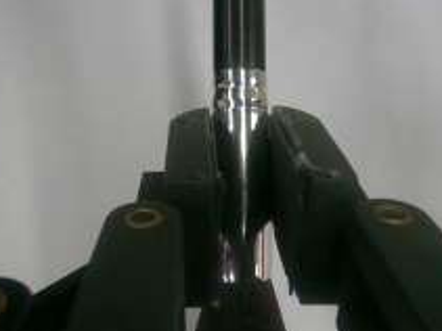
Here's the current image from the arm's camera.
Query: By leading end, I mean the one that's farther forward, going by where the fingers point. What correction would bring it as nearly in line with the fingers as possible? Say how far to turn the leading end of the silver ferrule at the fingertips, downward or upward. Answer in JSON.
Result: {"turn": "down", "degrees": 75}
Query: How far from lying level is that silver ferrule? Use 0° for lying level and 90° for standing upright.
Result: 20 degrees
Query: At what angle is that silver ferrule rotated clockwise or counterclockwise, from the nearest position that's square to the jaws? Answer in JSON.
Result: {"direction": "CCW", "degrees": 2}
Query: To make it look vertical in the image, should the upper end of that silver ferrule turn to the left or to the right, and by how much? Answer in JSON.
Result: {"turn": "right", "degrees": 1}
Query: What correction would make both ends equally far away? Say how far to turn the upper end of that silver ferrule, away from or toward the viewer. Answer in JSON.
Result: {"turn": "away", "degrees": 5}
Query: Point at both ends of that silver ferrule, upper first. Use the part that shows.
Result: (241,69) and (246,281)
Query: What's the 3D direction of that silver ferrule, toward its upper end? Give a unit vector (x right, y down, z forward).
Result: (-0.02, -1.00, -0.06)
